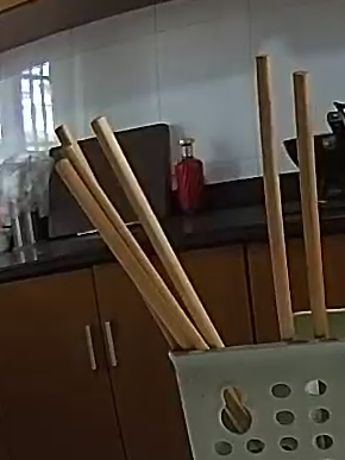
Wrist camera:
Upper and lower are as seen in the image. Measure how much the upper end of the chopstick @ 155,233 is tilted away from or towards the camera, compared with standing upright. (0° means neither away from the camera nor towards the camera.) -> 11 degrees towards the camera
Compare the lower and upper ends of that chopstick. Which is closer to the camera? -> the upper end
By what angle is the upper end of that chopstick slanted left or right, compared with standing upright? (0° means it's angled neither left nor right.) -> 20 degrees left
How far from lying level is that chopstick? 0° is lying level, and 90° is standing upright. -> 67 degrees
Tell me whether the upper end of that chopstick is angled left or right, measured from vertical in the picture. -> left
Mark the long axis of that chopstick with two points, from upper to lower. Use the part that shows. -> 96,117 and 217,350
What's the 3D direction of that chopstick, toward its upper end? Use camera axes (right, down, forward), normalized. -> (-0.46, -0.86, -0.22)
